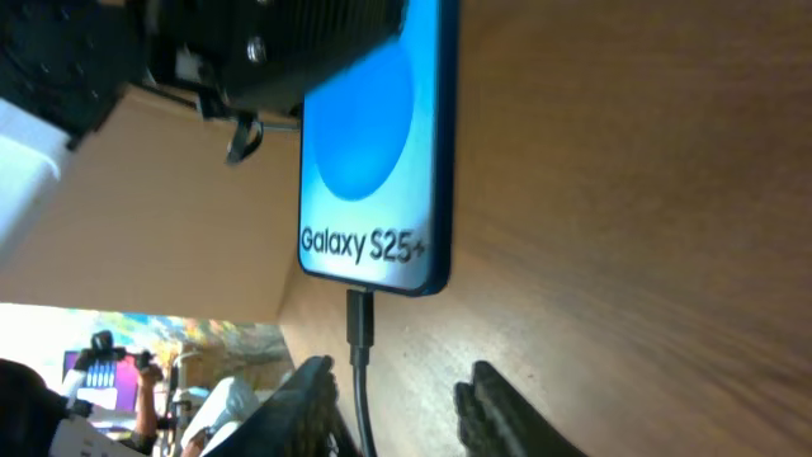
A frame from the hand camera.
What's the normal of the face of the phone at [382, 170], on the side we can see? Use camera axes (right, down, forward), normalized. x=-0.73, y=0.02, z=-0.69
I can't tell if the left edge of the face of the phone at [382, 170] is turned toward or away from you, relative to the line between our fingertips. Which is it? away
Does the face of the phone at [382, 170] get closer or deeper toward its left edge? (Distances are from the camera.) deeper
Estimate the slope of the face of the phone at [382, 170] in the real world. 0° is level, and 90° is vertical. 16°
